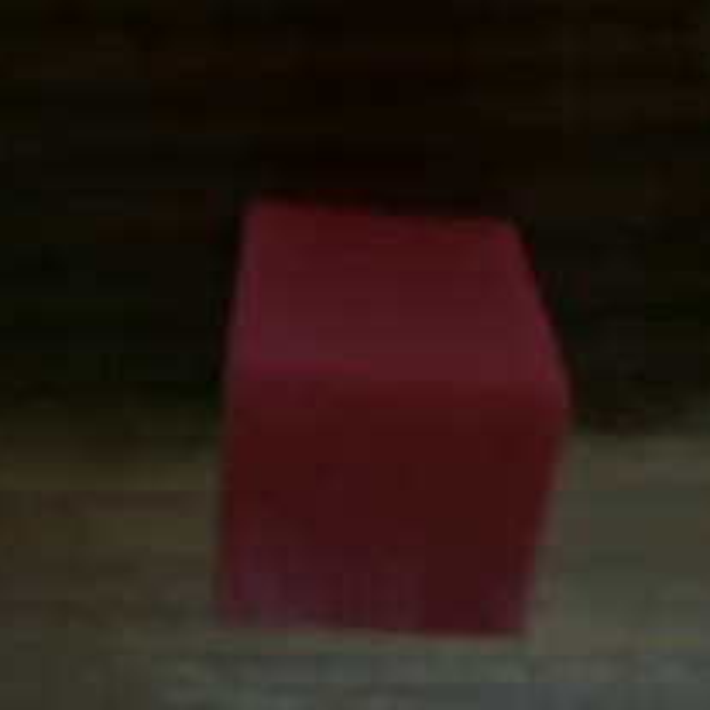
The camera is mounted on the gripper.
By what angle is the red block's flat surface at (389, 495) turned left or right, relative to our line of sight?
right by 3°
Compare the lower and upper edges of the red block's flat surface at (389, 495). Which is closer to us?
upper
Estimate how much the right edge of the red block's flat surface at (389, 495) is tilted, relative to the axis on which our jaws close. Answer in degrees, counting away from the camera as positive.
4
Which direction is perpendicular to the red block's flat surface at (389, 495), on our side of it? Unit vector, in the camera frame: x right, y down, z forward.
x=0.02, y=0.50, z=-0.87
